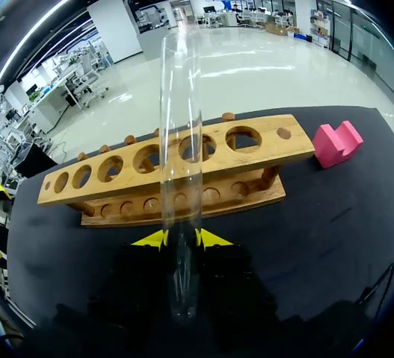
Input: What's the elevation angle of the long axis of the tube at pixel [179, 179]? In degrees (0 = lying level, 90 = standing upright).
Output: 32 deg
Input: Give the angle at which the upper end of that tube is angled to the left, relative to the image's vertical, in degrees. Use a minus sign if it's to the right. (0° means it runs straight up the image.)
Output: 2
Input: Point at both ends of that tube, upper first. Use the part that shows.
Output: [176, 33] and [187, 324]
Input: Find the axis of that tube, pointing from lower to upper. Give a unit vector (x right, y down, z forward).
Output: x=-0.03, y=-1.00, z=-0.06
